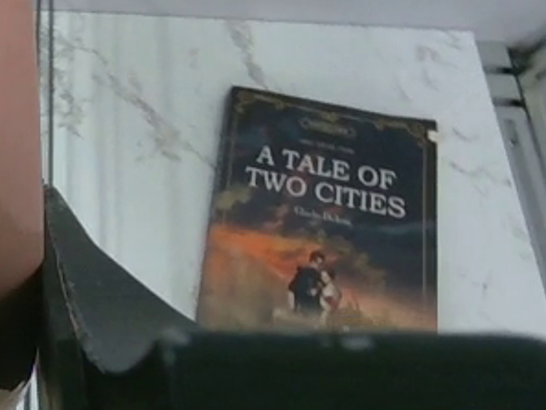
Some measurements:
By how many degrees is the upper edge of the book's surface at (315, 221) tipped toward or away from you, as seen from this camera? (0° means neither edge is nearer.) away from me by 18°
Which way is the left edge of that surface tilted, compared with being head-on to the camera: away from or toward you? toward me
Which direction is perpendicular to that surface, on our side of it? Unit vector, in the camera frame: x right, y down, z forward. x=0.28, y=-0.31, z=-0.91
